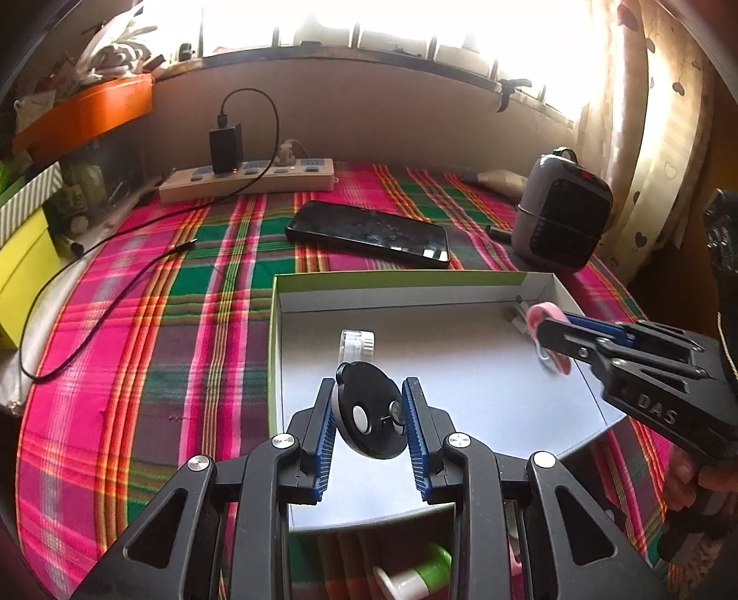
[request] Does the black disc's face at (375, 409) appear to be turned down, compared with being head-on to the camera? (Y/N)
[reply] N
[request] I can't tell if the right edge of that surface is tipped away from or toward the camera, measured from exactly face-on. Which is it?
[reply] Away from the camera.
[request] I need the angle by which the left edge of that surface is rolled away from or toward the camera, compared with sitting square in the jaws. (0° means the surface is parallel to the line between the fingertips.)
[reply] Toward the camera by 39 degrees.
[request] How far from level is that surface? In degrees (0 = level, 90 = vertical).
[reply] 34 degrees.
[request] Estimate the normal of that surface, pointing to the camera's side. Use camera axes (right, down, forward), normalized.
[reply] x=0.64, y=-0.48, z=-0.60
